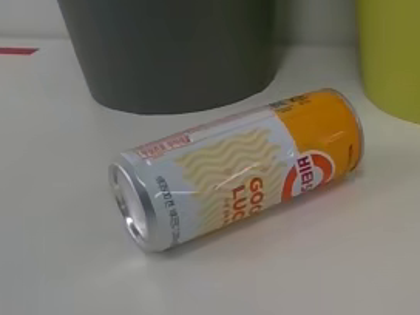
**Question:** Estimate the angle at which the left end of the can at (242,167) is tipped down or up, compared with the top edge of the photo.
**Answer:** 21 degrees down

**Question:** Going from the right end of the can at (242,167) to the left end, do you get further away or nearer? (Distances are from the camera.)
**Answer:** Nearer

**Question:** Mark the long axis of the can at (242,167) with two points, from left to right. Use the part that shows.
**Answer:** (121,213) and (360,123)

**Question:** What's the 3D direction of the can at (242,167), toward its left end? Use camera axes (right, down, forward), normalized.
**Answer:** x=-0.89, y=0.33, z=-0.32

